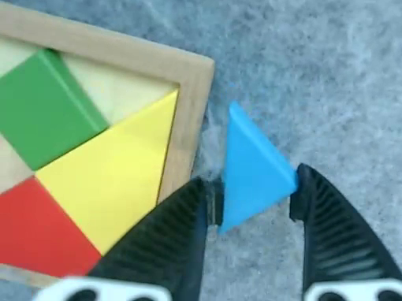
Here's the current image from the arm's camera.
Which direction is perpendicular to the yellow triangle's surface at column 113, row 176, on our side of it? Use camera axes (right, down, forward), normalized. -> (-0.17, 0.40, -0.90)
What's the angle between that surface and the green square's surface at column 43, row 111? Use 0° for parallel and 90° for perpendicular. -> 2 deg
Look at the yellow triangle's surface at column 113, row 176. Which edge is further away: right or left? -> Left
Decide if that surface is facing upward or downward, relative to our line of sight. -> Down
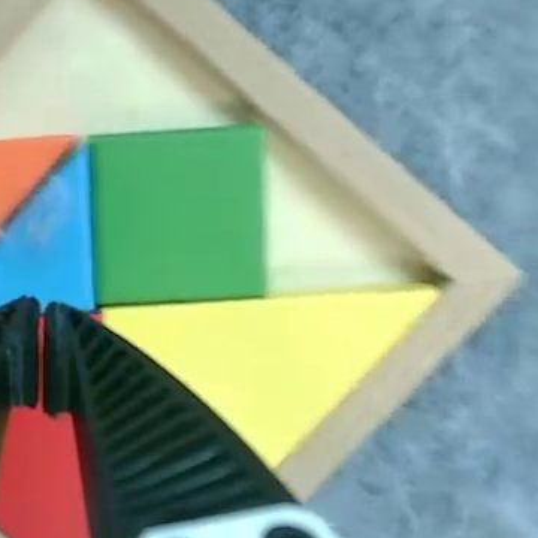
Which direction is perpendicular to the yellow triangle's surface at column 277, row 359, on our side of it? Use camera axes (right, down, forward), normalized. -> (0.22, 0.17, -0.96)
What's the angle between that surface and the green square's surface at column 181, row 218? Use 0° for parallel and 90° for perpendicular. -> 2 deg
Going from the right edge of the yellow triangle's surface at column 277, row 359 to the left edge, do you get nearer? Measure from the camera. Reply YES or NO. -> YES
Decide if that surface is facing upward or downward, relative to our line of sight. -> Down
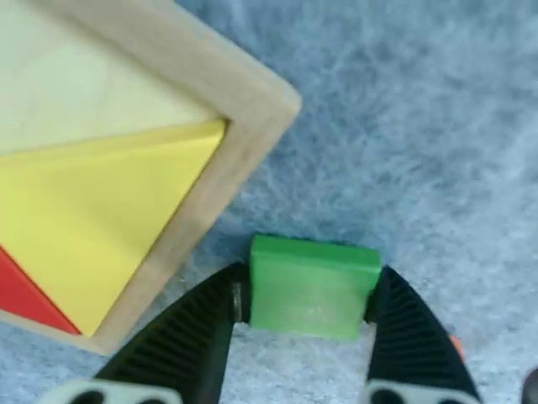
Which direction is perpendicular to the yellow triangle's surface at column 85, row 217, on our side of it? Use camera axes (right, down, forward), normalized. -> (-0.09, 0.63, -0.77)
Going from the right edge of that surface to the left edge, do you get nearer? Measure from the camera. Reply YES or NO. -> NO
